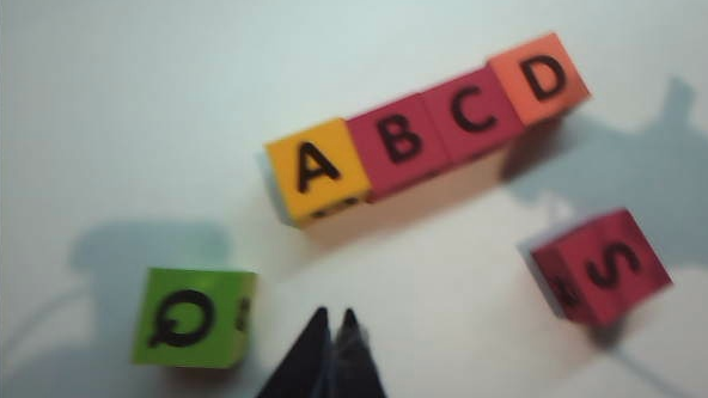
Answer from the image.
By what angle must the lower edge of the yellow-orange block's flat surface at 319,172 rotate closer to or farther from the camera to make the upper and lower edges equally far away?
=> Turn it 11° farther from the camera
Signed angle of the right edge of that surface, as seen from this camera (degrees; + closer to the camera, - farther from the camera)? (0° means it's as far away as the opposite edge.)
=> 4
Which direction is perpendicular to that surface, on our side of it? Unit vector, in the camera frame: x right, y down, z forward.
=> x=0.00, y=-0.14, z=-0.99
